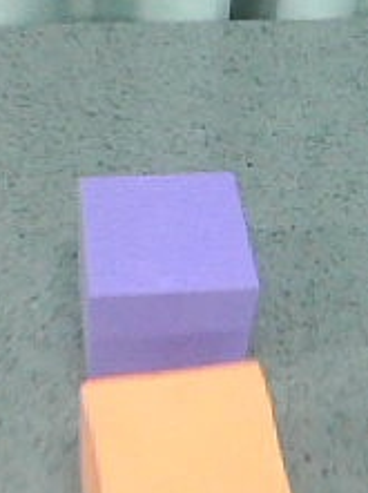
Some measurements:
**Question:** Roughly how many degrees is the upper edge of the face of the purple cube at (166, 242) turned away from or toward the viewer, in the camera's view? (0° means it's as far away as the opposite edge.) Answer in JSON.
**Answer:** {"direction": "away", "degrees": 43}

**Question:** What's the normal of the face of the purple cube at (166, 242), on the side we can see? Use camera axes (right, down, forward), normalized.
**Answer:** [0.06, -0.68, -0.73]

